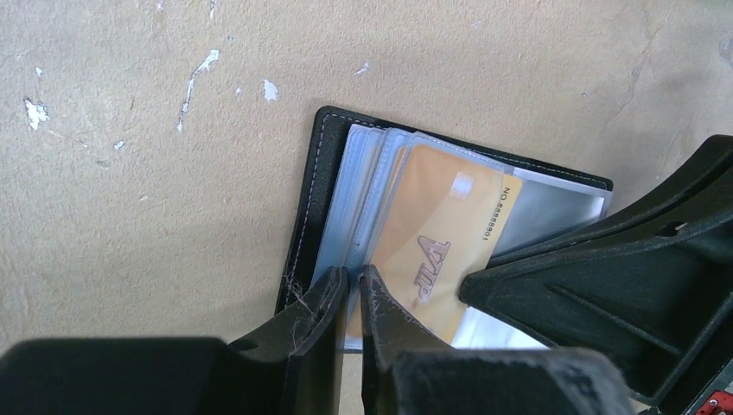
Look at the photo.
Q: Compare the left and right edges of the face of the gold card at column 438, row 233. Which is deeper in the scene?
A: right
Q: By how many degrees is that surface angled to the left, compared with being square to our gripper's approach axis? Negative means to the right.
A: -15
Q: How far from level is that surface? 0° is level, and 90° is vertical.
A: 7°
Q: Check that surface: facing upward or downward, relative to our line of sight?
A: down
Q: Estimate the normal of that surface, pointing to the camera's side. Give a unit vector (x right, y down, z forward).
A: x=0.21, y=0.22, z=-0.95
